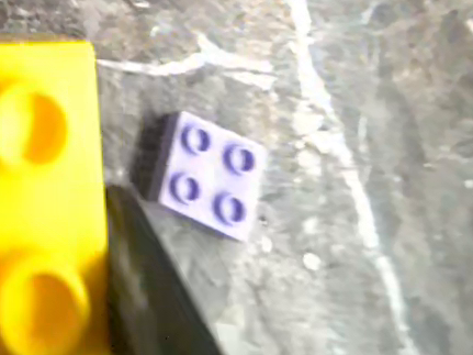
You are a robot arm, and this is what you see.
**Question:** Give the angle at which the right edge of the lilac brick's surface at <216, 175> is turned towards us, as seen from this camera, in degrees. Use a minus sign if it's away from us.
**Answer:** -18

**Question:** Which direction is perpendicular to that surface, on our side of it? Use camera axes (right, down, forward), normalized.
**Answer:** (0.33, -0.01, -0.94)

